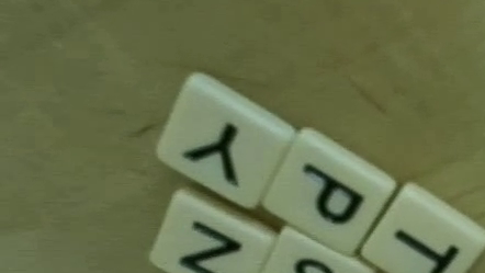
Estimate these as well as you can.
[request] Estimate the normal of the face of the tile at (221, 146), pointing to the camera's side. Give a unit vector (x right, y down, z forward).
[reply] [-0.43, 0.36, -0.83]
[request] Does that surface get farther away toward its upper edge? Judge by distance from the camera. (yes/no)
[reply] no
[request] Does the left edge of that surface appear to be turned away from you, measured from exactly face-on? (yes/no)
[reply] yes
